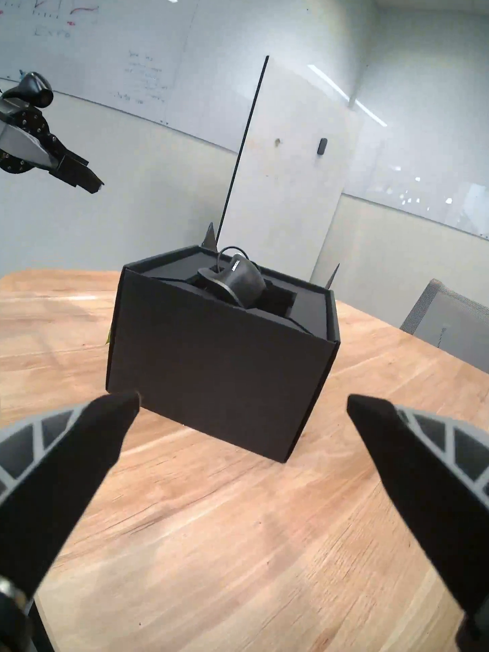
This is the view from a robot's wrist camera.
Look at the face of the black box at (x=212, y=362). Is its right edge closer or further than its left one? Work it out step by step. Normal (right, down, forward): x=-0.22, y=0.39, z=-0.90
Result: closer
